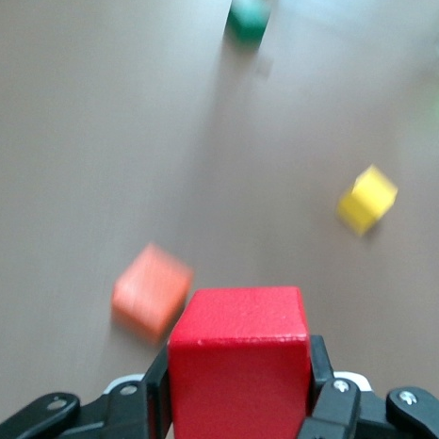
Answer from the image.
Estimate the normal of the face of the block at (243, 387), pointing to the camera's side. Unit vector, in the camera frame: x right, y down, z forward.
(-0.14, 0.10, -0.99)

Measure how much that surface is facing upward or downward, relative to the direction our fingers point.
down by 1 degree

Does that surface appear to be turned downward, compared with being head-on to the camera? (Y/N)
Y

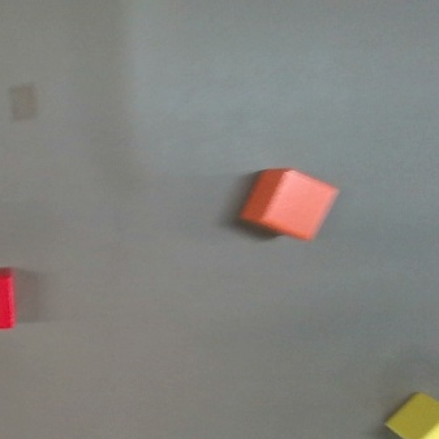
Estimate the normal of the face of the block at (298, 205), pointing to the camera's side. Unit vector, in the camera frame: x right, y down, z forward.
(0.36, 0.10, -0.93)

